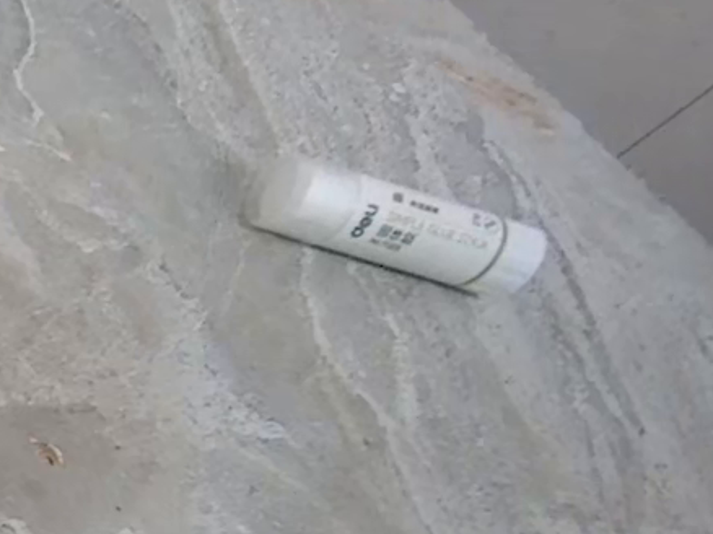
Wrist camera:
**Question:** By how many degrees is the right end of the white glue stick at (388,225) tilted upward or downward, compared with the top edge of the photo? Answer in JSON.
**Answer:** {"direction": "down", "degrees": 17}

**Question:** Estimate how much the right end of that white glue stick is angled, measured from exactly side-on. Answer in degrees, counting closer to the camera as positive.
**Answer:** -34

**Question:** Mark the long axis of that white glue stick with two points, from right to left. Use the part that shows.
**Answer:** (536,271) and (256,184)

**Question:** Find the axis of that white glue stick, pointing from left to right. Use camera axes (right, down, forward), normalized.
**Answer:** (0.76, 0.34, 0.55)

